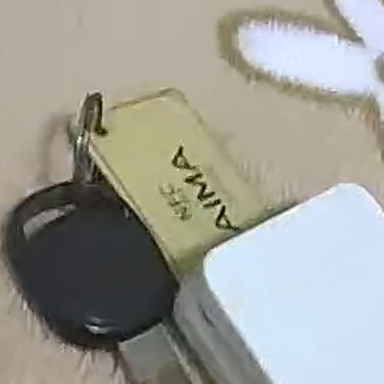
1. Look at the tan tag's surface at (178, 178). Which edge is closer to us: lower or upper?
The lower edge.
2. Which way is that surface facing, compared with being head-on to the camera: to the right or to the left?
To the right.
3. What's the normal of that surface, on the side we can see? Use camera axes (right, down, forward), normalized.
[0.36, -0.60, -0.71]
